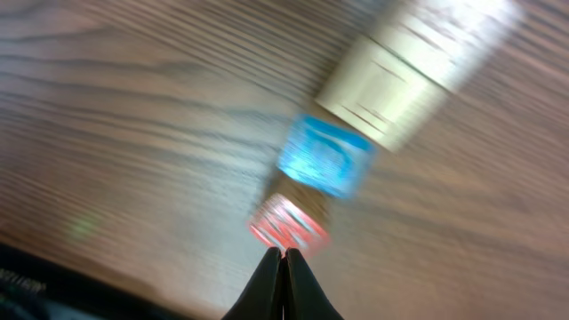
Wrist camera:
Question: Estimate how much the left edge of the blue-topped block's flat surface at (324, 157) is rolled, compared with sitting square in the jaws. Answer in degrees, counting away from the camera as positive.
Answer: 8

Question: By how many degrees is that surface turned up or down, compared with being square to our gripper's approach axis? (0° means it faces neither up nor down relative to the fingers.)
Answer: 3 degrees down.

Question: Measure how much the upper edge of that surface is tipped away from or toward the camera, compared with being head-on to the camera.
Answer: 27 degrees toward the camera.

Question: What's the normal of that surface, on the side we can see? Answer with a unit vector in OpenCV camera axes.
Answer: (-0.15, 0.45, -0.88)

